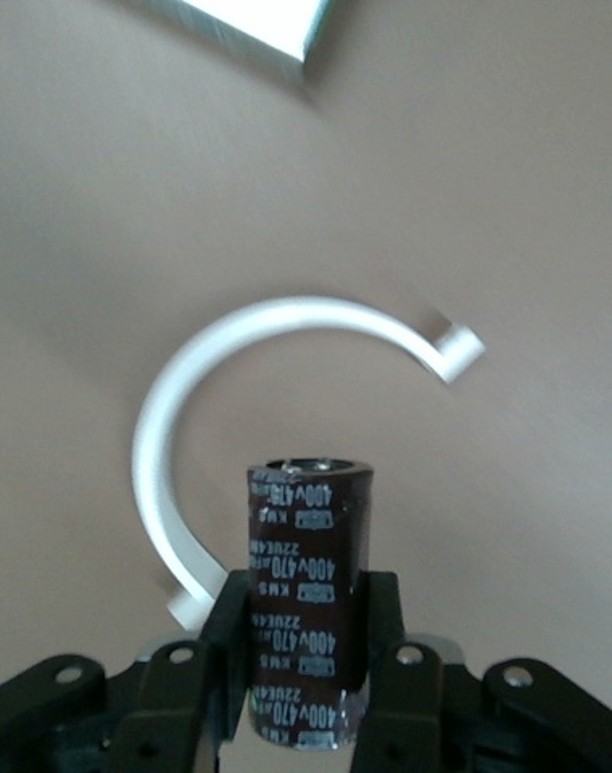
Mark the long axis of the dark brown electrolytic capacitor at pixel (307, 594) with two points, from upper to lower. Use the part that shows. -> (311, 457) and (302, 749)
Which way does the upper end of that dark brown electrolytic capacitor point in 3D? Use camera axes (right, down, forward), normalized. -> [0.03, -1.00, -0.02]
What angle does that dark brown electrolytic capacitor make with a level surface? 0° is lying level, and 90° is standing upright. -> 9 degrees
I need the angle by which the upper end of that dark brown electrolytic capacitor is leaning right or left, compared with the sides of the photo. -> 2 degrees right
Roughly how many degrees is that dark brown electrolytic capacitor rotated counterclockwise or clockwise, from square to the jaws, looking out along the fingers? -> 3 degrees clockwise
